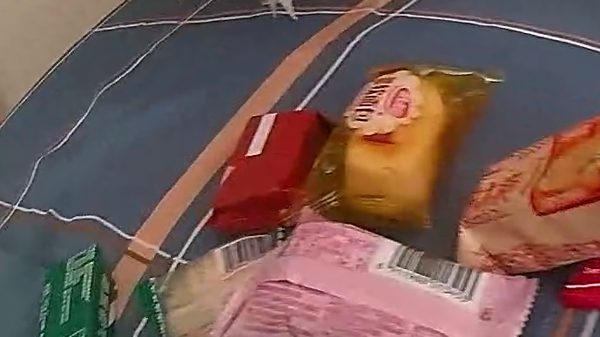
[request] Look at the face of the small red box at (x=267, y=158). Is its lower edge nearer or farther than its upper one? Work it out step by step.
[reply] Normal (right, down, forward): [-0.34, -0.69, -0.64]
Result: nearer
